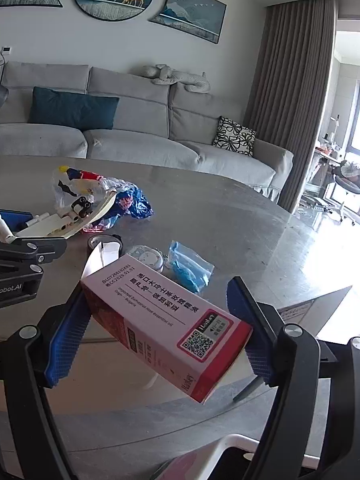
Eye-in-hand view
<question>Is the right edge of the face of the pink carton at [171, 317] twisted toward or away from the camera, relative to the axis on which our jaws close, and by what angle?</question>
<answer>Away from the camera by 1°</answer>
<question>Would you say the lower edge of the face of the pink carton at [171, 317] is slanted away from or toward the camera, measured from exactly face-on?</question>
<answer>Toward the camera</answer>
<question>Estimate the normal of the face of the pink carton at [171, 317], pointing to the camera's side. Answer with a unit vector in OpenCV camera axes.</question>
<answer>x=0.07, y=-0.76, z=-0.64</answer>
